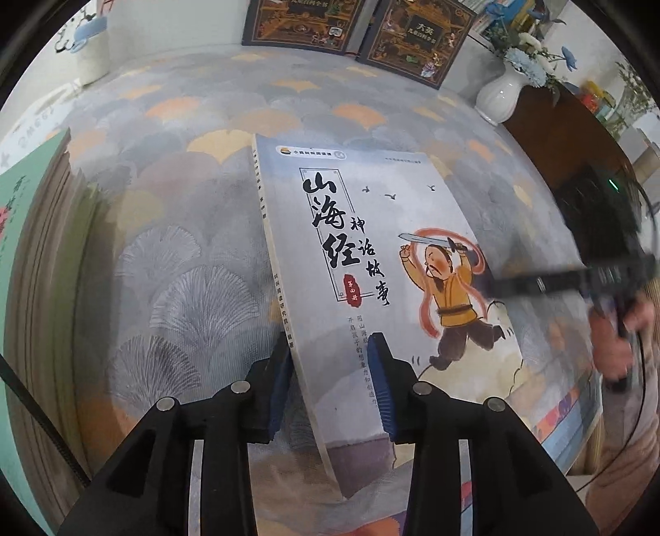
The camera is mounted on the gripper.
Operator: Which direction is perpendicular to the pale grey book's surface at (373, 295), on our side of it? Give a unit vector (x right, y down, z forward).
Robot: [0.27, -0.43, -0.86]
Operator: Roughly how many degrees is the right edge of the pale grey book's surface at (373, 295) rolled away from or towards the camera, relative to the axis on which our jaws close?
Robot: Away from the camera by 14 deg
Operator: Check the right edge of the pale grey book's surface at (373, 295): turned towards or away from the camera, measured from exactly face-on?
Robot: Away from the camera
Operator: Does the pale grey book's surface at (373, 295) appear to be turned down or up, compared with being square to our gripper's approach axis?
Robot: Up
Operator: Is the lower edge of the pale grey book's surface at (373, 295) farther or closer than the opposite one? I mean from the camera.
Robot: Closer
